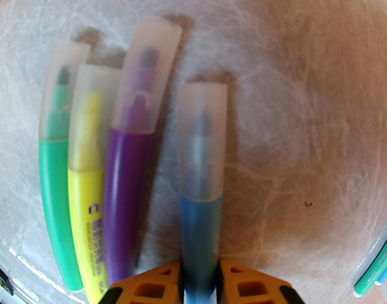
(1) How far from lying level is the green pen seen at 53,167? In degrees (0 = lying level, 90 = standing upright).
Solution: 3 degrees
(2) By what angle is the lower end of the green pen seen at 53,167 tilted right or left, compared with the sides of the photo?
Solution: right by 1 degree
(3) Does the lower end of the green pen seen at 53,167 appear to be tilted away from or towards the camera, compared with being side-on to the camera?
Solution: away
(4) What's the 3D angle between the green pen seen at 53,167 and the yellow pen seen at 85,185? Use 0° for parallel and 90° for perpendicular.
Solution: 1 degree
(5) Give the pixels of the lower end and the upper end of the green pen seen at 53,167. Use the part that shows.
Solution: 75,291 and 70,42
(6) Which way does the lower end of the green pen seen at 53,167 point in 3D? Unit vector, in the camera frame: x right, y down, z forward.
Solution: (-0.21, 0.95, 0.21)
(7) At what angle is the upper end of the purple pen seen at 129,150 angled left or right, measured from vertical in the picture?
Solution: right by 10 degrees
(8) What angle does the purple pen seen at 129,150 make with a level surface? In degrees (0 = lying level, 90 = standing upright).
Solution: 4 degrees
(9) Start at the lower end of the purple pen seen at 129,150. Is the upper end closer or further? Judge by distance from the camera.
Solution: closer
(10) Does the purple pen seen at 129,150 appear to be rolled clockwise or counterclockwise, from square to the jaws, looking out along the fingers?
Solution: clockwise
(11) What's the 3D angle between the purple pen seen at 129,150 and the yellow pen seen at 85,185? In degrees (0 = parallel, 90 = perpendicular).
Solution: 3 degrees
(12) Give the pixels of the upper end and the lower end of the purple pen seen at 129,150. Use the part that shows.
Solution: 163,18 and 118,286
